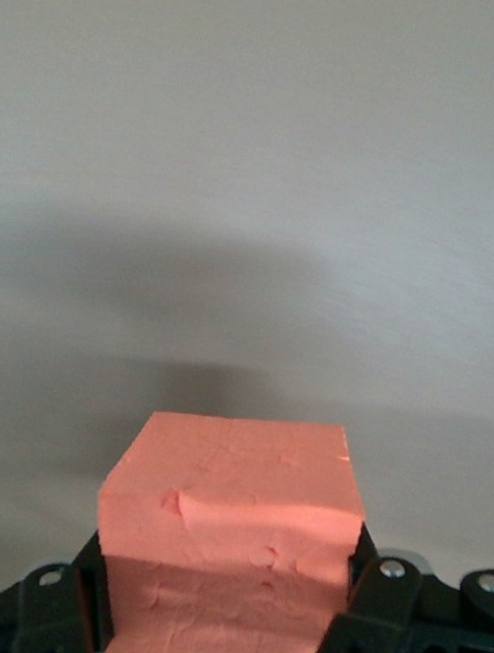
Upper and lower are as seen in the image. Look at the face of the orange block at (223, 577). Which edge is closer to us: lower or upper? the upper edge
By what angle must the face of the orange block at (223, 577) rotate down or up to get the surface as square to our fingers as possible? turn it 1° up
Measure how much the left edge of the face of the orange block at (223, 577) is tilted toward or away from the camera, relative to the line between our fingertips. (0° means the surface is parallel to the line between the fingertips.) 0°
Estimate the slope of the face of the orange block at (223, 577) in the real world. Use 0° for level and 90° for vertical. 2°
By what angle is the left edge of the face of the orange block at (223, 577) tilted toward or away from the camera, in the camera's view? 5° away from the camera
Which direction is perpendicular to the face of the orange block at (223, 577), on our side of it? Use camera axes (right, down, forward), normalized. (-0.04, 0.13, -0.99)
